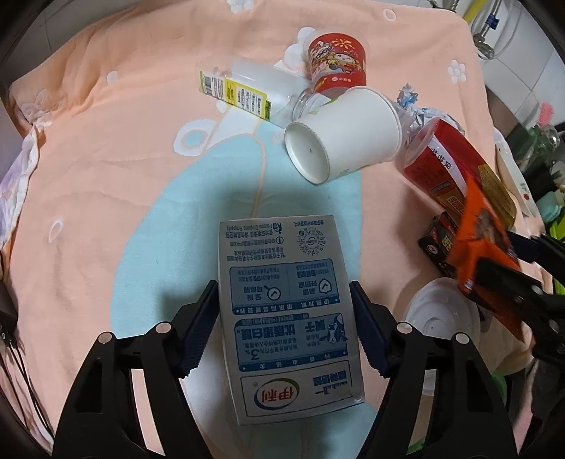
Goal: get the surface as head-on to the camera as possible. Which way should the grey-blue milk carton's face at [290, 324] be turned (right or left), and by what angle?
turn it 8 degrees left

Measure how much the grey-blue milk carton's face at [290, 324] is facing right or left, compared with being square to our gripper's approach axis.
7 degrees right

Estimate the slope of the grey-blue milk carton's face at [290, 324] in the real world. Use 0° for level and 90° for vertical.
1 degree

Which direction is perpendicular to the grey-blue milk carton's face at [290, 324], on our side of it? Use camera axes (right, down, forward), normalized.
(0.11, -0.42, -0.90)

